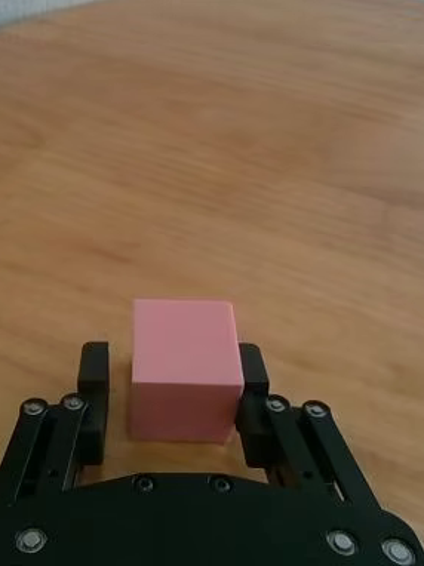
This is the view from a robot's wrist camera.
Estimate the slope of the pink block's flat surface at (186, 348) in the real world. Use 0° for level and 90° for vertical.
0°.

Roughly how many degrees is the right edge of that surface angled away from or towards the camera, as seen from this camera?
7° away.

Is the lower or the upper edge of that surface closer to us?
Lower.

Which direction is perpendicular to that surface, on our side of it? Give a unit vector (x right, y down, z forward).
(0.12, -0.69, -0.71)

